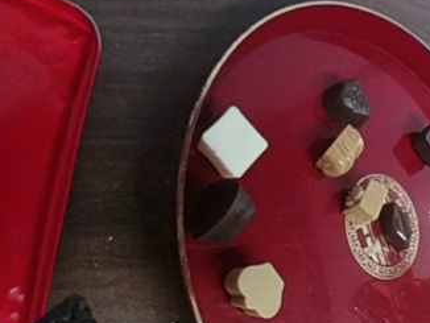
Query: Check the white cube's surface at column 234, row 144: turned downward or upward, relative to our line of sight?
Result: Up.
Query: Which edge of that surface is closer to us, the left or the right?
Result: Left.
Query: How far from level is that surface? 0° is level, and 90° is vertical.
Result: 1°.
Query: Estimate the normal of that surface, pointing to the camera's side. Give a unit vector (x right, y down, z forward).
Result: (0.43, -0.25, -0.87)
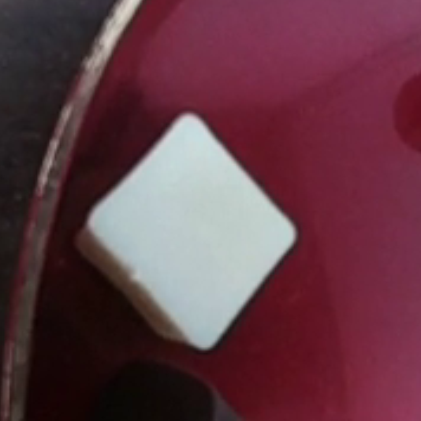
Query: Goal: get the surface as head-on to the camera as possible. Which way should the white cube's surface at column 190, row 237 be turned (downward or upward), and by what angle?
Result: Turn it down by 13°.
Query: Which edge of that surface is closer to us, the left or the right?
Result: Left.
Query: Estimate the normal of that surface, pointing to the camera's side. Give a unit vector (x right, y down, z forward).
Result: (0.50, -0.22, -0.84)
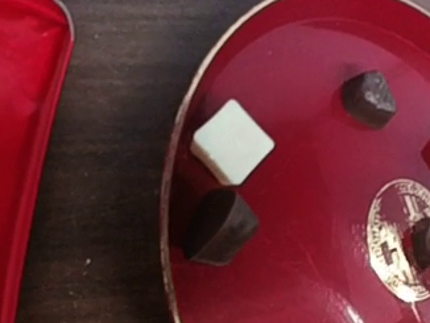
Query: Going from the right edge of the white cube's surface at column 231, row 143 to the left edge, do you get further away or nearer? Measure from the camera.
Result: Nearer.
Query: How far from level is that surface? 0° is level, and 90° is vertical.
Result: 2°.
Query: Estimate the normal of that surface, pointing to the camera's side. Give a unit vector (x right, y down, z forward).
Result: (0.37, -0.28, -0.89)
